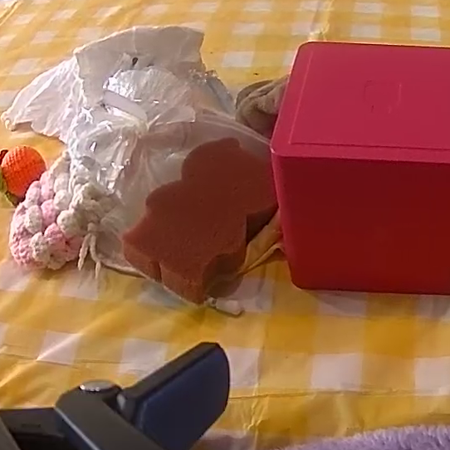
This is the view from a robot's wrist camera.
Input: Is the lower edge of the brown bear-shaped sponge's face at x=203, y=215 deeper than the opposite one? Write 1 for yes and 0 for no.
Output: 0
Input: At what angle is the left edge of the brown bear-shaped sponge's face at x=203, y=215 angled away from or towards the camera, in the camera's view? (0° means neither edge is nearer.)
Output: Away by 3°
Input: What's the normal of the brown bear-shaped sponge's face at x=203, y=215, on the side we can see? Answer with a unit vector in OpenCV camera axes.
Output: x=-0.01, y=-0.61, z=-0.80
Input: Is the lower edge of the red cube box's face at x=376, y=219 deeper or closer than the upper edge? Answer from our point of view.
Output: Deeper
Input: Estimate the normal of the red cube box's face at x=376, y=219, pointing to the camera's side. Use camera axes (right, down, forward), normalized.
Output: x=-0.21, y=0.73, z=-0.65
